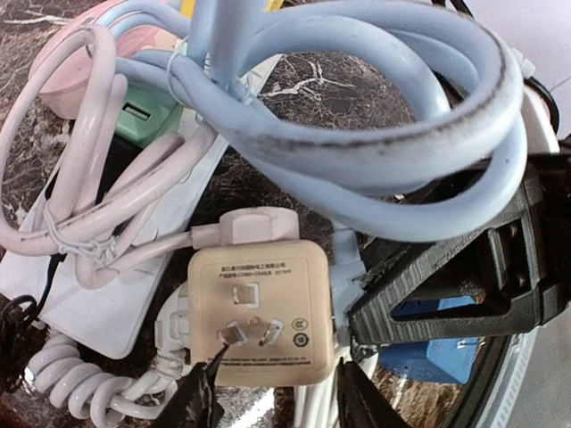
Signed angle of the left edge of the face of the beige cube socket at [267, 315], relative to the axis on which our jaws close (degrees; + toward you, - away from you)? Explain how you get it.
Normal (right, down, forward): [-0.12, -0.29, -0.95]
Line between the fingertips: [1.00, -0.02, 0.01]
Result: -7
